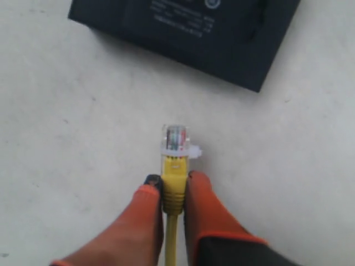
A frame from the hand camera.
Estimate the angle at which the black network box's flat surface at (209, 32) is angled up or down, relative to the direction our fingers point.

Up by 6°.

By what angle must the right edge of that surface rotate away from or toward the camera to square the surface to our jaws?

0°.

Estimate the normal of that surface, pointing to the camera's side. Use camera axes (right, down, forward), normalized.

(0.02, 0.29, -0.96)

